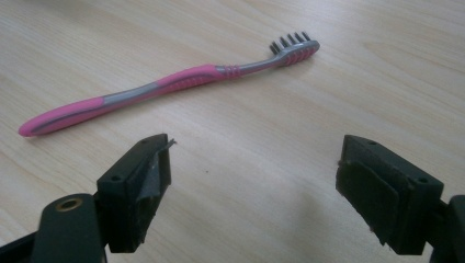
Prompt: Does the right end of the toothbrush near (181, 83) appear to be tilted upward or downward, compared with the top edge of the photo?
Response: up

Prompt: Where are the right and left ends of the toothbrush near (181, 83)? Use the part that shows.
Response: (319, 46) and (16, 128)

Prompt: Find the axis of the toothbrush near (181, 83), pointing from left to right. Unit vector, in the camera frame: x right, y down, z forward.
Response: x=0.94, y=-0.29, z=0.15

